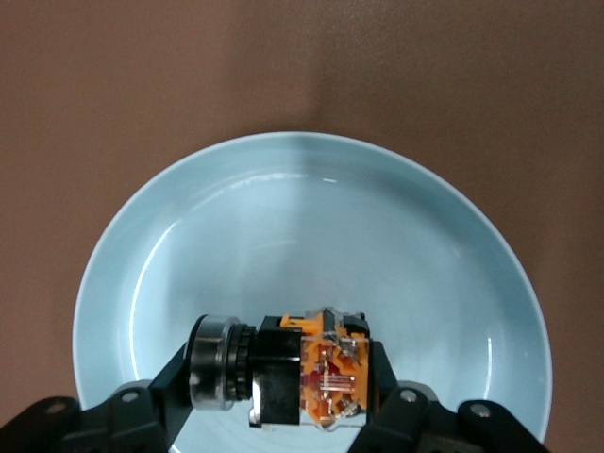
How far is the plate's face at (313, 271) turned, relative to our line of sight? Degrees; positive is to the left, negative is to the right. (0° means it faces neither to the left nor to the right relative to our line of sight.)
5

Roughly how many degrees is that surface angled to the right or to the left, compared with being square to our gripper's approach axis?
6° left.

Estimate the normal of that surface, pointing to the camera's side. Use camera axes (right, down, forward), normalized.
x=-0.11, y=0.07, z=-0.99

